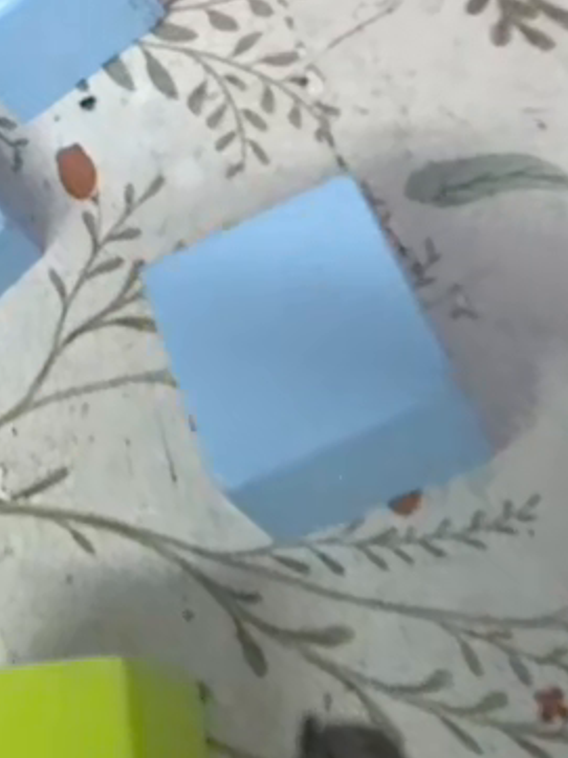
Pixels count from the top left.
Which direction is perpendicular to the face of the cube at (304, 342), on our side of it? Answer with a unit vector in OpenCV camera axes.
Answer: (-0.24, -0.24, -0.94)
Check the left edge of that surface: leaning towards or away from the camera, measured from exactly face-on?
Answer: away
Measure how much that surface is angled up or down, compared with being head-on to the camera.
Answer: up by 16 deg
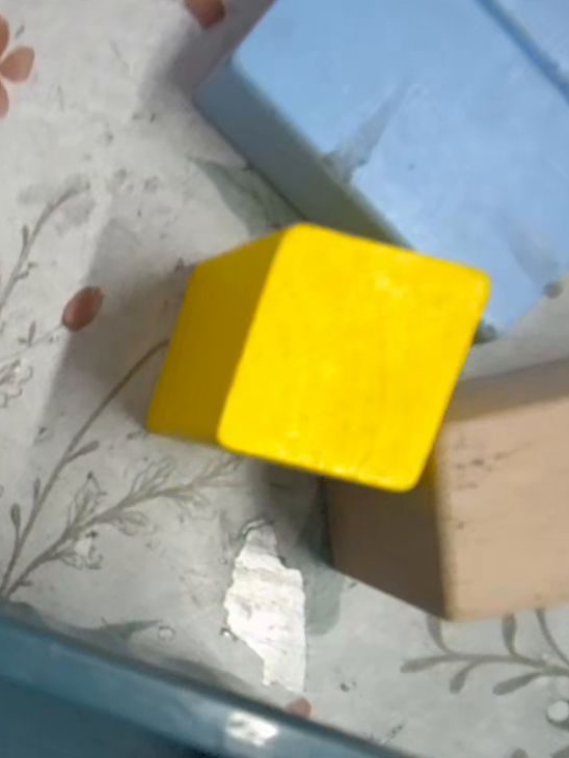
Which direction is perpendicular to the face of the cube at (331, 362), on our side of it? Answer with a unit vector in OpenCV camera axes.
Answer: (0.44, 0.01, -0.90)
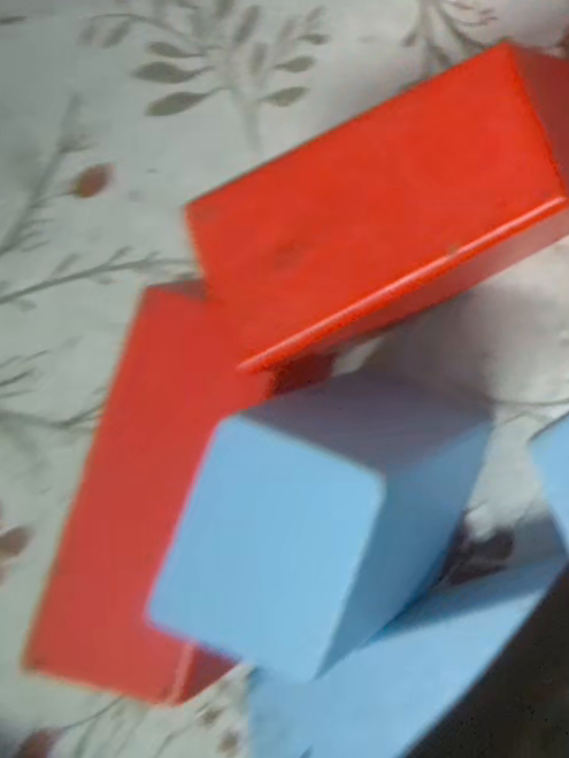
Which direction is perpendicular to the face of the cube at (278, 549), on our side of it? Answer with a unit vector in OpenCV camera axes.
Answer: (-0.62, 0.17, -0.77)
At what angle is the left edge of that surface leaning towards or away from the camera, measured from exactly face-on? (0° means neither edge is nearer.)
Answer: away by 39 deg
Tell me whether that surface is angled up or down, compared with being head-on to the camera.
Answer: down
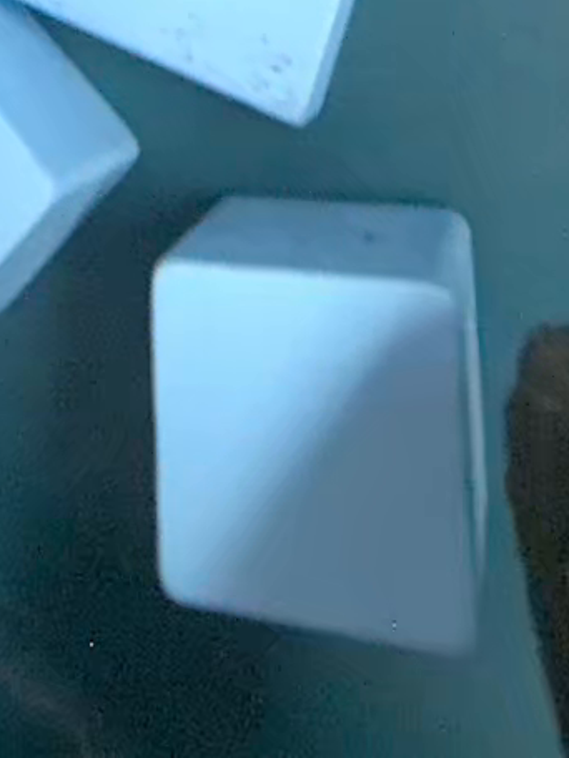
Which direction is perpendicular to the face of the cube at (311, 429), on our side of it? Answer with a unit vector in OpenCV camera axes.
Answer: (-0.18, 0.36, -0.92)
